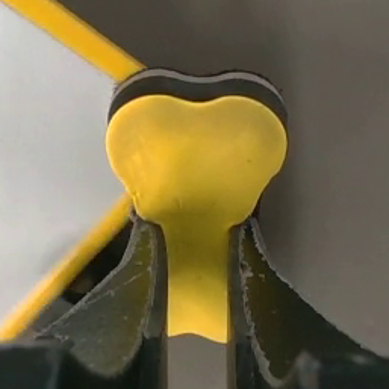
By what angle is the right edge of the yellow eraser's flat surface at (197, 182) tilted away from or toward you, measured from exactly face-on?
0°
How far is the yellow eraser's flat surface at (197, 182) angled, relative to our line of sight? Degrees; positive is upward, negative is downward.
-19
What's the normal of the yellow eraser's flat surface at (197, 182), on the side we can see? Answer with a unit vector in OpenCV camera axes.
(0.00, 0.35, -0.94)
